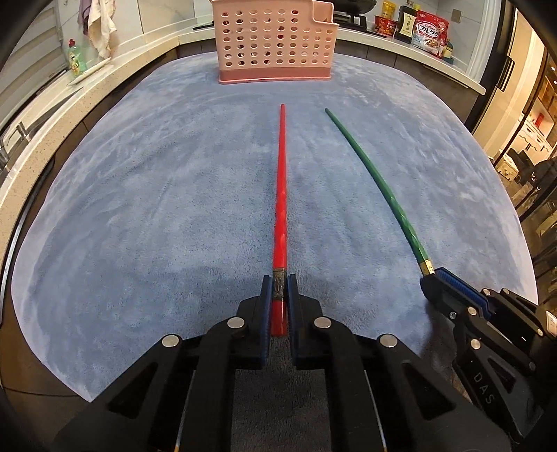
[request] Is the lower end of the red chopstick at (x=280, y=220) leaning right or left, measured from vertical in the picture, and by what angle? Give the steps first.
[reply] Ends: lower (x=278, y=336); upper (x=283, y=104)
Result: 1 degree left
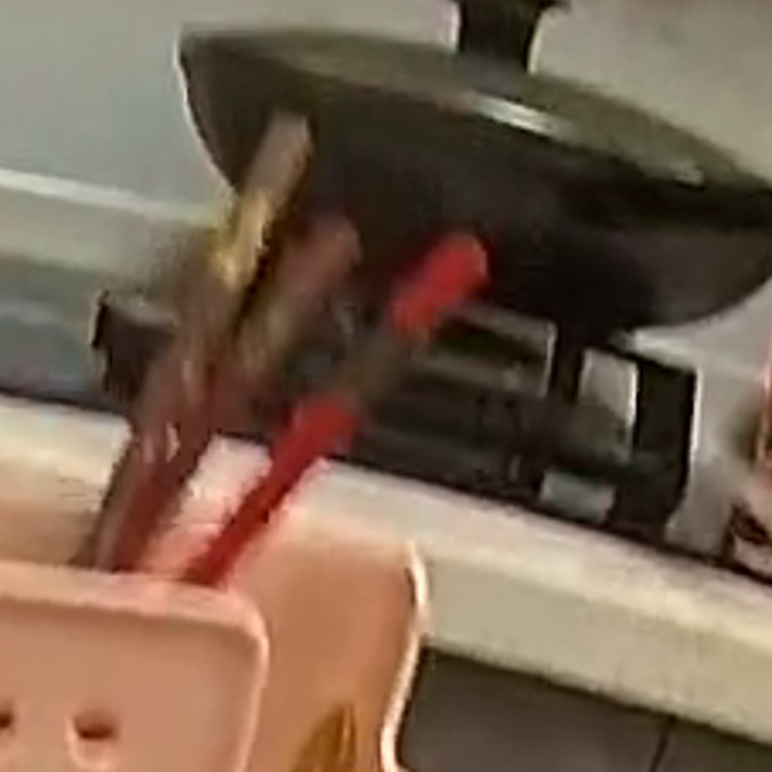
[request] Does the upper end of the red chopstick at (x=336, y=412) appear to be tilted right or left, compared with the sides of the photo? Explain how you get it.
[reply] Ends: upper (x=477, y=237); lower (x=197, y=592)
Result: right
